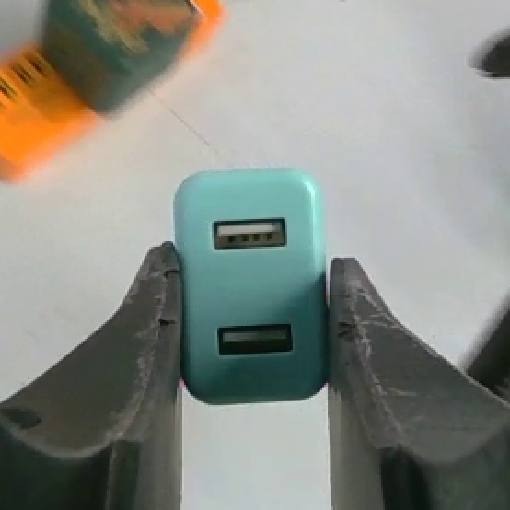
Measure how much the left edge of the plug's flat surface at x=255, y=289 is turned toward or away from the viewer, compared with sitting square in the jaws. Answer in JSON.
{"direction": "toward", "degrees": 2}
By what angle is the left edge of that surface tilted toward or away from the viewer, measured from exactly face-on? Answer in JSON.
{"direction": "none", "degrees": 0}
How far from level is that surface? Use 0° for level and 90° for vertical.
25°
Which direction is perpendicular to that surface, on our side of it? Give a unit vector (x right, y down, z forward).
[0.00, -0.02, -1.00]
